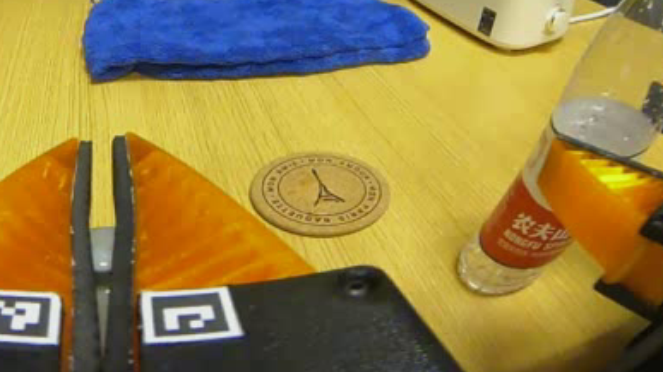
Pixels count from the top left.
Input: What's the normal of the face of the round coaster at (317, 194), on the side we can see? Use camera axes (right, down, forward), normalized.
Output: [0.19, -0.70, -0.69]
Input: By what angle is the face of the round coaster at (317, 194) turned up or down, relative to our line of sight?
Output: up by 45 degrees
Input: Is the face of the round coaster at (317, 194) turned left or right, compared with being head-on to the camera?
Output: right
